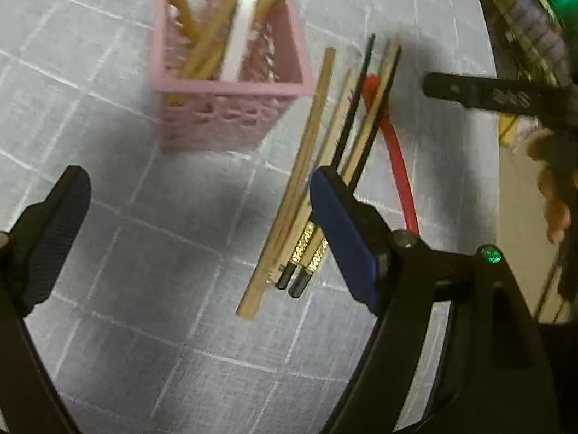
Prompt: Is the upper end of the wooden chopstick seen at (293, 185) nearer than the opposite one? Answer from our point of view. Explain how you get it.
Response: Ends: upper (332, 48); lower (240, 317)
Axis, lower to upper (right, down, forward): x=0.31, y=-0.92, z=0.22
Result: No.

